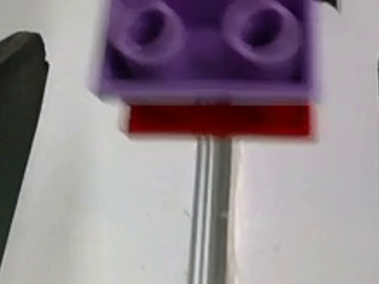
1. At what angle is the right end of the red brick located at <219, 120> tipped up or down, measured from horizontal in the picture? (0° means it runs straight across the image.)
1 degree down
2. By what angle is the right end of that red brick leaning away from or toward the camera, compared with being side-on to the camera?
6 degrees away from the camera
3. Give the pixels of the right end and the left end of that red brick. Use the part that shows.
<312, 121> and <127, 119>
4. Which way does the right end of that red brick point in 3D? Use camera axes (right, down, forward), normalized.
(1.00, 0.02, 0.05)
